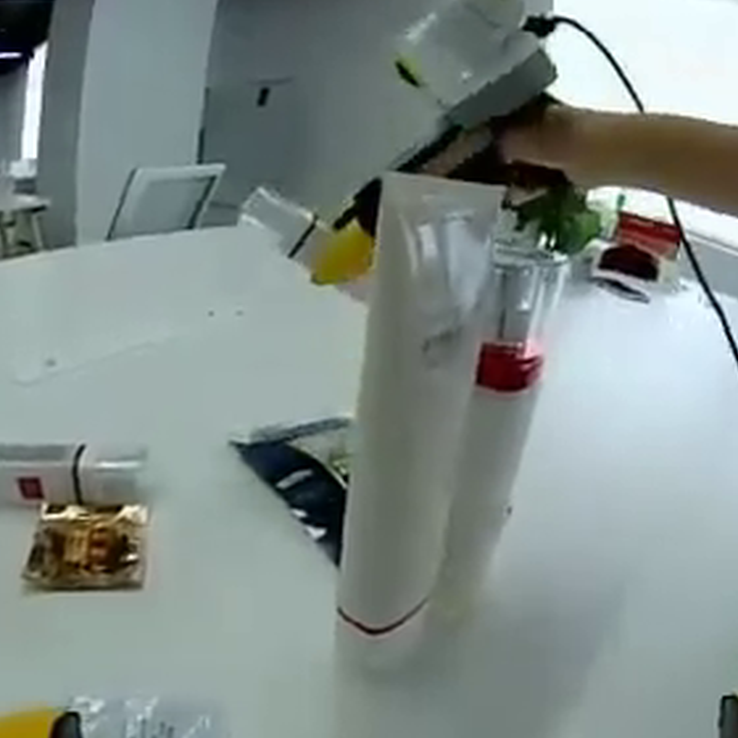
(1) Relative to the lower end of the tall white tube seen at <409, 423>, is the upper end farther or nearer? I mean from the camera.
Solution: Nearer
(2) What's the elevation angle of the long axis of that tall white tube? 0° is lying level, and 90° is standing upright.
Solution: 88 degrees
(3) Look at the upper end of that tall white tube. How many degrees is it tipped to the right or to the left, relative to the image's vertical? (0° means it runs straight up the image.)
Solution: Right by 8 degrees
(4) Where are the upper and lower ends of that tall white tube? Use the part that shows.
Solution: <441, 179> and <376, 667>
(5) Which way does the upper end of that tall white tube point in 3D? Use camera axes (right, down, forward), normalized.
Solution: x=0.09, y=-0.93, z=-0.35
